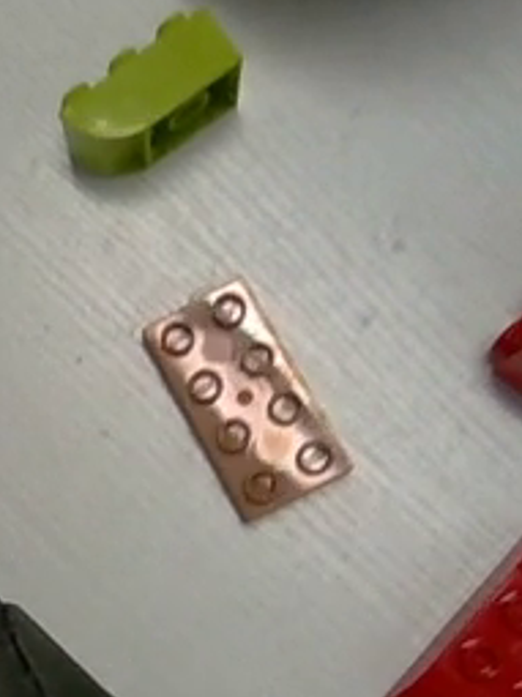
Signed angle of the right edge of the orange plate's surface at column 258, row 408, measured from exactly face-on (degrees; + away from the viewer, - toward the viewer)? 2
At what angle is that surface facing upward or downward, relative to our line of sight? 8 degrees up.
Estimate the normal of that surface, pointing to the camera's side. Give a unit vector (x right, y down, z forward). x=0.03, y=-0.19, z=-0.98
